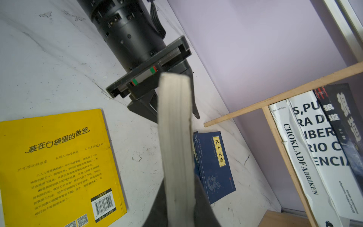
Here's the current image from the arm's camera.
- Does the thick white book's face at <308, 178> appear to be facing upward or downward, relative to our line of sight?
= Down.
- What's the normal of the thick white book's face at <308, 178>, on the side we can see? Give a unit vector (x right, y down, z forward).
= x=-0.73, y=0.08, z=-0.68
